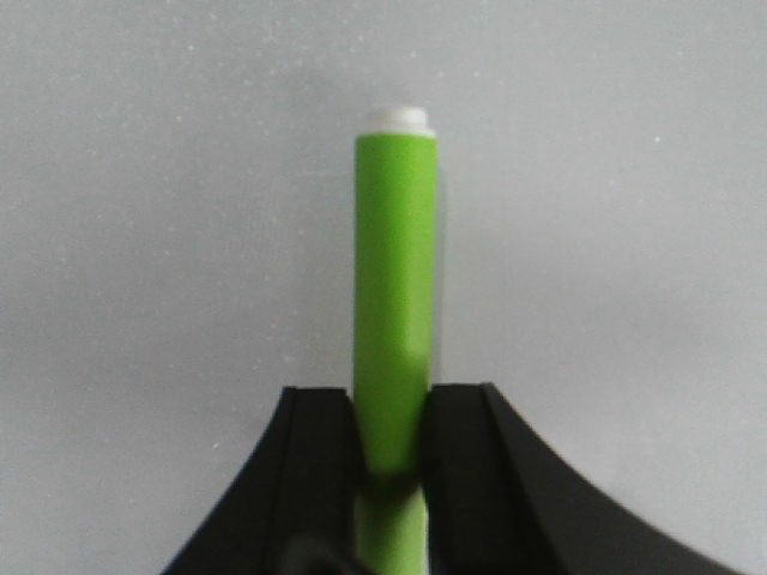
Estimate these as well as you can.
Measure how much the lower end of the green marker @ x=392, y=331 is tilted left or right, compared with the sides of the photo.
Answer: Left by 1°.
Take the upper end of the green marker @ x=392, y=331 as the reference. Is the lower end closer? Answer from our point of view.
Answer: No.
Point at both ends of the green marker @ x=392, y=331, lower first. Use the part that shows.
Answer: x=388, y=574 and x=396, y=108
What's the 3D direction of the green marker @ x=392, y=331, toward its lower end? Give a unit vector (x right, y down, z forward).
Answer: (-0.02, 0.98, 0.20)
